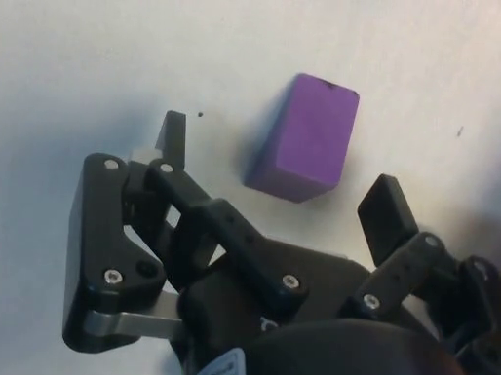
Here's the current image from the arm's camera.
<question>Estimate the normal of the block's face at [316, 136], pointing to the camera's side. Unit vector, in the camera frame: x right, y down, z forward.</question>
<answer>(0.27, -0.20, -0.94)</answer>
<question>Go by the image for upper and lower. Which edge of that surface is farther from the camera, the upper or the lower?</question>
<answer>the upper edge</answer>
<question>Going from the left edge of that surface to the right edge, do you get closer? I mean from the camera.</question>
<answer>no</answer>
